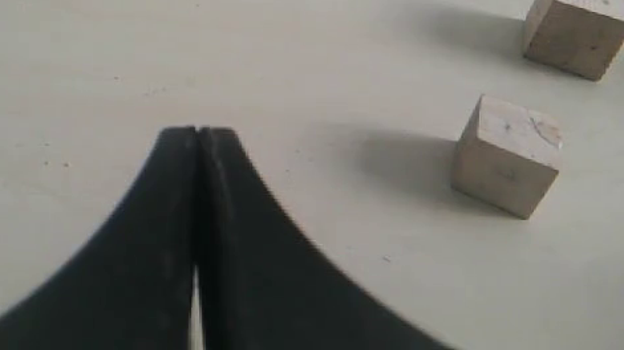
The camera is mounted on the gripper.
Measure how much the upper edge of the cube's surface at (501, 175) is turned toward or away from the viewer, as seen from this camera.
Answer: 41 degrees toward.
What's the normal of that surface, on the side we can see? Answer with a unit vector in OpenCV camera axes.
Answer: [-0.32, 0.65, -0.69]
